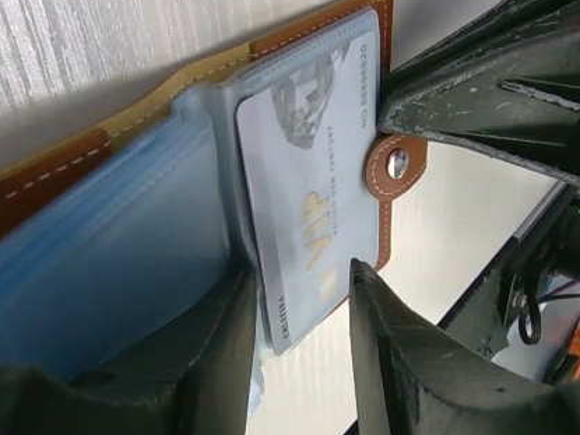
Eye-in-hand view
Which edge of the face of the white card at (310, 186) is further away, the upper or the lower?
lower

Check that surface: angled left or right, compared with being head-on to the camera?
right

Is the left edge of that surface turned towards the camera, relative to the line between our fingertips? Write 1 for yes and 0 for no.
1

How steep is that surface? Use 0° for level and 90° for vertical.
1 degree

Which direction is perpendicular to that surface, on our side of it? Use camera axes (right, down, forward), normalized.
x=0.76, y=0.35, z=-0.56

